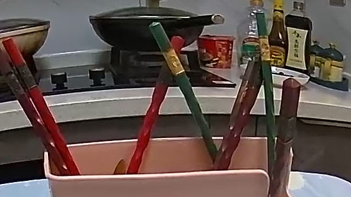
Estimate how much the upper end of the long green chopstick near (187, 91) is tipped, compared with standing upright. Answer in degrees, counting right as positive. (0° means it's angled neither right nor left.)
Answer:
-24
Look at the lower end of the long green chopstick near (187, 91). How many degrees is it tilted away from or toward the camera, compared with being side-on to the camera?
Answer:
Away from the camera by 18°.
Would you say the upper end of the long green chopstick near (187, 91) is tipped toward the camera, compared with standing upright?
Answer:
Yes.
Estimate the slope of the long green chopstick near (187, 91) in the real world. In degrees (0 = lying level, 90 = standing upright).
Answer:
65°.
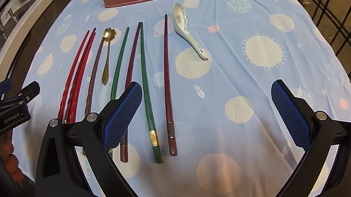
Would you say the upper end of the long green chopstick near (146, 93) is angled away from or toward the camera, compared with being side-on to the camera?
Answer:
Away from the camera.
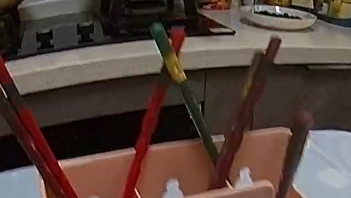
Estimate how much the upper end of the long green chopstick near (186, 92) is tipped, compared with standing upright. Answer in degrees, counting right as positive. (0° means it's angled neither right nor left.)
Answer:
-23
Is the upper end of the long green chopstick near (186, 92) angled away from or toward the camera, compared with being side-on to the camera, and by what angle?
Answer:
Toward the camera by 27°.
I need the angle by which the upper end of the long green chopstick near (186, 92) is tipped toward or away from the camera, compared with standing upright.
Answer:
Toward the camera by 8°.
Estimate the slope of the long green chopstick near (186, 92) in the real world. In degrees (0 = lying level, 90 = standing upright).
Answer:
66°.
